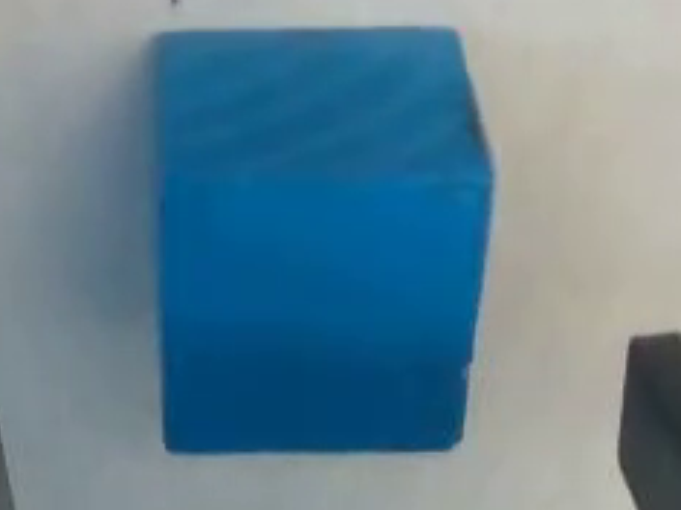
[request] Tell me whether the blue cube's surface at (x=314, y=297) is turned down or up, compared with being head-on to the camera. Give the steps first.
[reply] Normal (right, down, forward): [0.06, 0.50, -0.87]
Result: down
